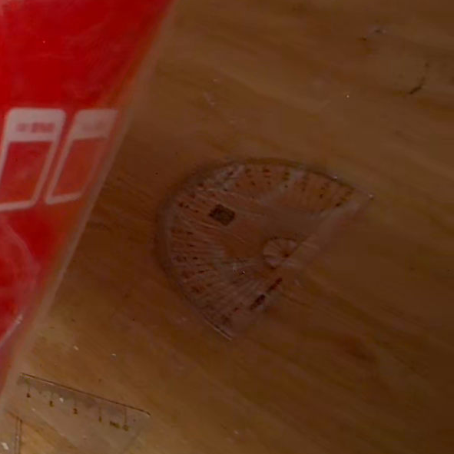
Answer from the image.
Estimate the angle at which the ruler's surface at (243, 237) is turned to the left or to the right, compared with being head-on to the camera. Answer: 19° to the right
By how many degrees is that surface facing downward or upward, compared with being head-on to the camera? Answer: 20° upward
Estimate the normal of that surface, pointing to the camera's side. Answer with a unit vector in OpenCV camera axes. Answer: (0.30, -0.34, -0.89)
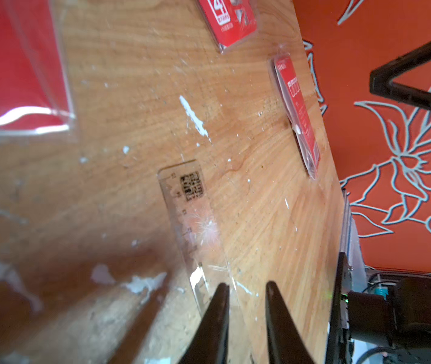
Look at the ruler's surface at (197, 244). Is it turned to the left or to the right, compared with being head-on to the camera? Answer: To the right
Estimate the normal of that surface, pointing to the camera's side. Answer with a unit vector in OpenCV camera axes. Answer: (0.72, -0.14, -0.68)
